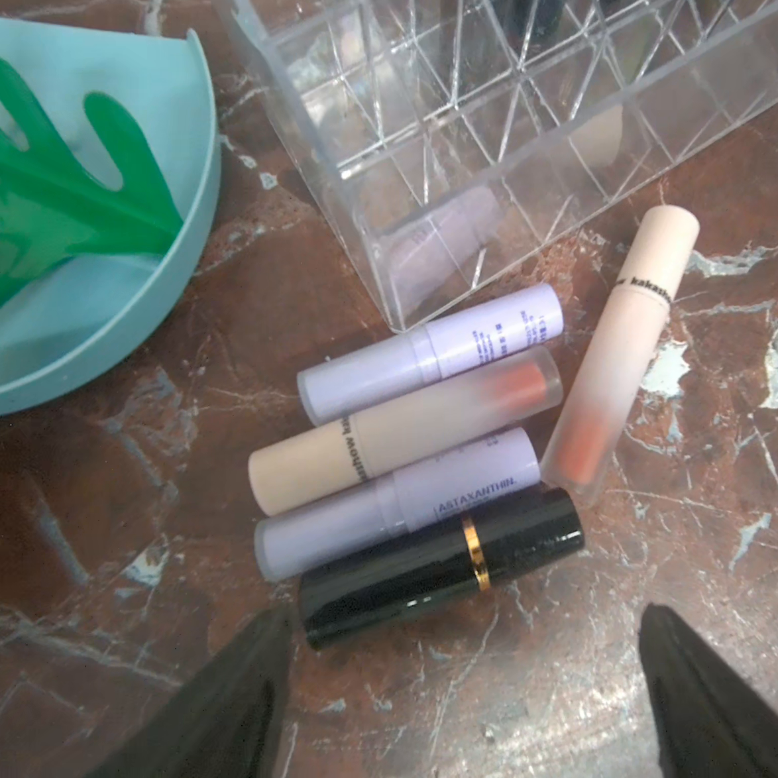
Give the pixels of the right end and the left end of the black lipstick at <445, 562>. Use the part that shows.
<577, 512> and <300, 617>
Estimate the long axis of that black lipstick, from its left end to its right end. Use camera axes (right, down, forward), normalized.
(0.95, -0.30, -0.07)
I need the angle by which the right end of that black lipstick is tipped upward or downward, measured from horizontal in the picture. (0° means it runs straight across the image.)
upward by 21°
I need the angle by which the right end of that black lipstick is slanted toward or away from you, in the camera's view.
toward me by 4°
